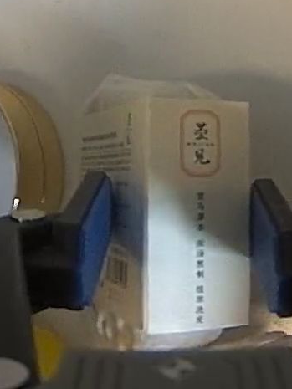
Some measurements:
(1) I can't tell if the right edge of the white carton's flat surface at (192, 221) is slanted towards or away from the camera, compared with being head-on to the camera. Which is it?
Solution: away
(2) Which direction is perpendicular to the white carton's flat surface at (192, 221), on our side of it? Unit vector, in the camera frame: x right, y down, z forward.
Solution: (0.37, -0.02, -0.93)
